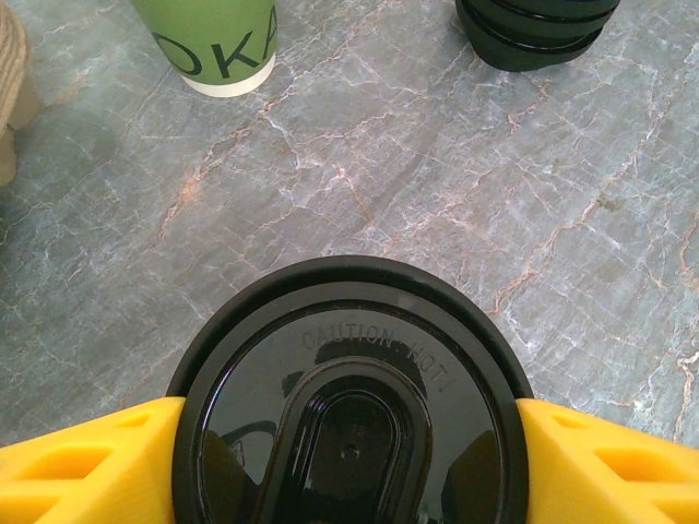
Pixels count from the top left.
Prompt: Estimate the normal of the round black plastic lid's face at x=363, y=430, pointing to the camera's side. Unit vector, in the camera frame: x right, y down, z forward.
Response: x=0.01, y=-0.30, z=-0.96

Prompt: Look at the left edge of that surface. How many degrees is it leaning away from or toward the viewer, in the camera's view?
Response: toward by 2 degrees

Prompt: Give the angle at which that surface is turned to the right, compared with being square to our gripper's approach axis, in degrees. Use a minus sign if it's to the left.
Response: 2

